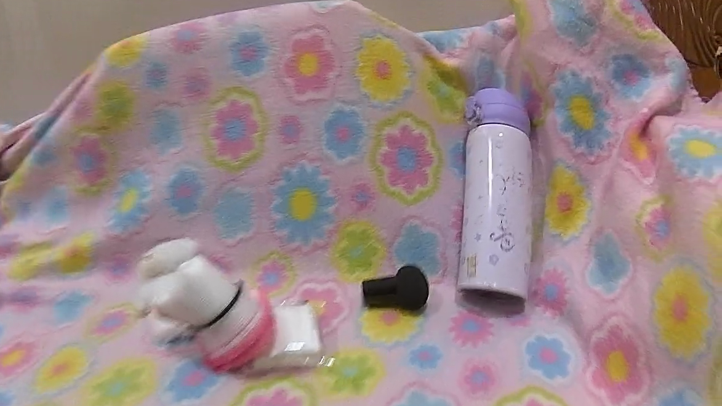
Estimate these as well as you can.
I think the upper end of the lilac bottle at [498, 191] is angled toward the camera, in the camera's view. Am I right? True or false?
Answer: False
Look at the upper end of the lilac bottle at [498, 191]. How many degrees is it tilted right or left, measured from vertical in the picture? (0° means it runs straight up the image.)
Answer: 1 deg right
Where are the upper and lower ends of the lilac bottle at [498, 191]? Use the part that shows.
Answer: [496, 88] and [492, 294]
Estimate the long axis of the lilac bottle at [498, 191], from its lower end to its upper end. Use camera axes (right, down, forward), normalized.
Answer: x=0.12, y=-0.94, z=0.32
